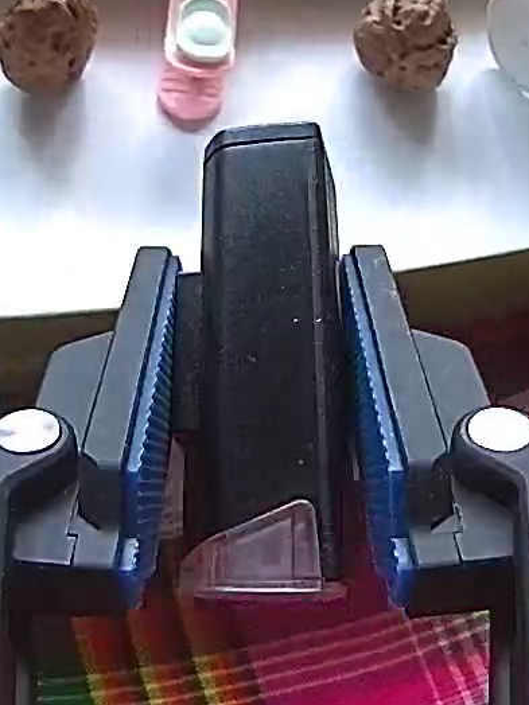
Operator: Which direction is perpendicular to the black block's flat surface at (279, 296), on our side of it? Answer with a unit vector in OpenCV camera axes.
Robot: (-0.07, -0.28, -0.96)
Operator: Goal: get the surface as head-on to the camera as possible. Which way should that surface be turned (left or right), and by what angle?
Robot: turn it 3° right
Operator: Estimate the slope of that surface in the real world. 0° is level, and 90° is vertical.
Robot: 15°
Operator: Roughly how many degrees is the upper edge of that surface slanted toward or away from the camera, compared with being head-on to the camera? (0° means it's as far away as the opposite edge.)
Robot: 20° away
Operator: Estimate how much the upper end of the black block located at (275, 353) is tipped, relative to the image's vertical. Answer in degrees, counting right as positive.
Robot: 0
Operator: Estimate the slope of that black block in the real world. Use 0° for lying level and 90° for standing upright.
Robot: 9°
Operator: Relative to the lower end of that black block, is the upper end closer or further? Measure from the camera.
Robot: further
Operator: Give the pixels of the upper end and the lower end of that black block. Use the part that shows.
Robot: (273, 124) and (275, 580)
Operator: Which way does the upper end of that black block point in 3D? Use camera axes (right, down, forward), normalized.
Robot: (0.00, -0.97, 0.25)
